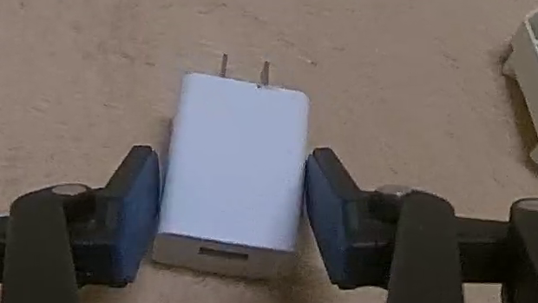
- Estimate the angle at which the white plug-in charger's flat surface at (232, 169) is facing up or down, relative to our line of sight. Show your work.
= Normal (right, down, forward): (0.15, -0.42, -0.90)
Result: 23 degrees up
